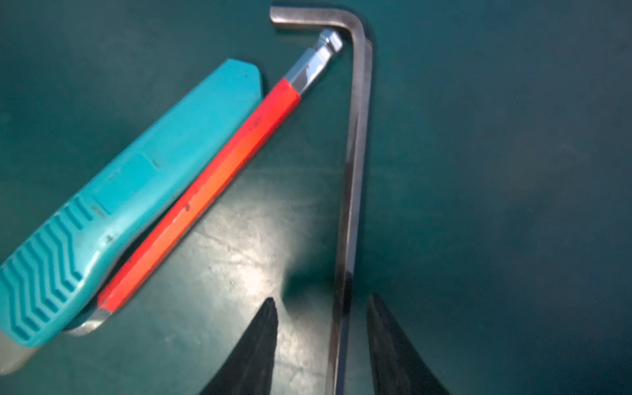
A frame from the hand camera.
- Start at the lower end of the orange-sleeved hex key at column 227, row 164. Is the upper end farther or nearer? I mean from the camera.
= nearer
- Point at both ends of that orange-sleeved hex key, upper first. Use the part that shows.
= column 337, row 34 and column 80, row 337
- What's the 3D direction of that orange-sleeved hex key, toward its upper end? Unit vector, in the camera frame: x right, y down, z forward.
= x=0.69, y=-0.72, z=-0.08
